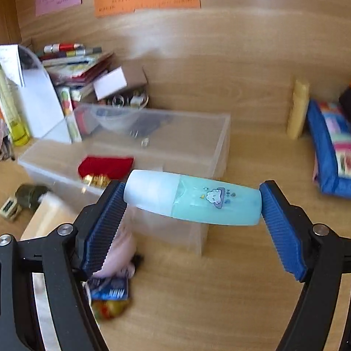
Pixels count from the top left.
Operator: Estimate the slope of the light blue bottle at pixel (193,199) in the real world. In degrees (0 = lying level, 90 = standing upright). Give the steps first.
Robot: Ends: right (261,209); left (125,185)
Axis, left to right (right, down, forward): x=0.98, y=0.19, z=-0.11
Up: x=-0.09, y=-0.70, z=-0.71
Result: 9°
